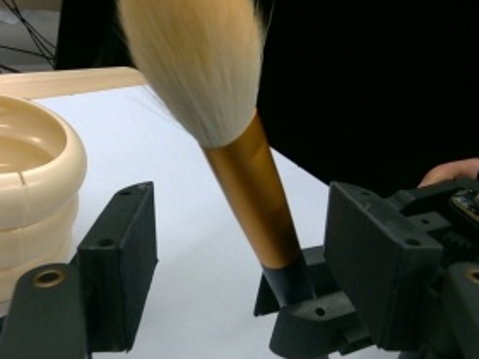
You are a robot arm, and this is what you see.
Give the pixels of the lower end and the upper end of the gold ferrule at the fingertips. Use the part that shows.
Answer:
284,266 and 230,123
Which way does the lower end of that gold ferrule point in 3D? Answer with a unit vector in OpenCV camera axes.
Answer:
[0.29, 0.70, 0.65]
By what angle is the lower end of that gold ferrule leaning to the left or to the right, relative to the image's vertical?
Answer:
to the right by 21 degrees
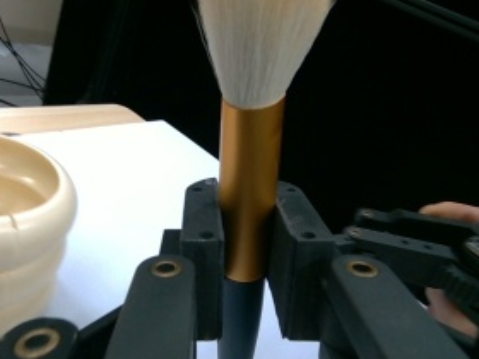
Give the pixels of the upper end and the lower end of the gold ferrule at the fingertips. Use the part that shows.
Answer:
251,99 and 245,281
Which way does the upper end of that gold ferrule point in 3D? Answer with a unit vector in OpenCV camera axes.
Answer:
[0.03, -0.96, -0.29]
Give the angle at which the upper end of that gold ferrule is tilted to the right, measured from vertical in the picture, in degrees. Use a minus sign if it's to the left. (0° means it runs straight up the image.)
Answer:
2
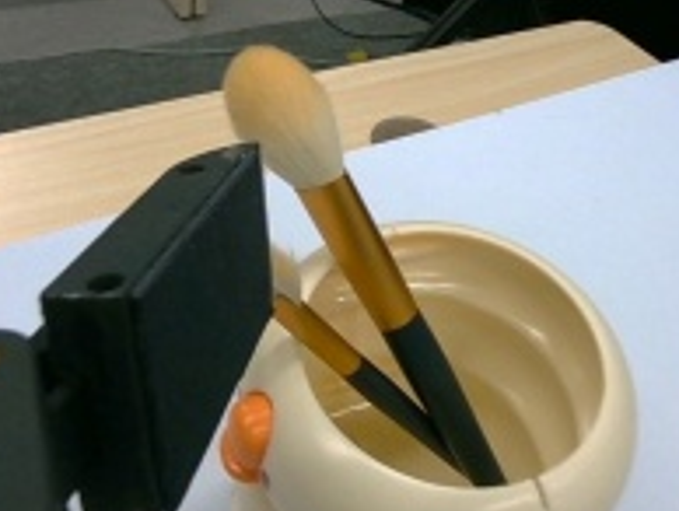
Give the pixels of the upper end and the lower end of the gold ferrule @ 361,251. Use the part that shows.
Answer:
319,179 and 403,325
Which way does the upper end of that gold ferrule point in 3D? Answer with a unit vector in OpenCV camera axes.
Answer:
[-0.47, -0.80, -0.38]
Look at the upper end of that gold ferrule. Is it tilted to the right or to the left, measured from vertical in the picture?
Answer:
to the left
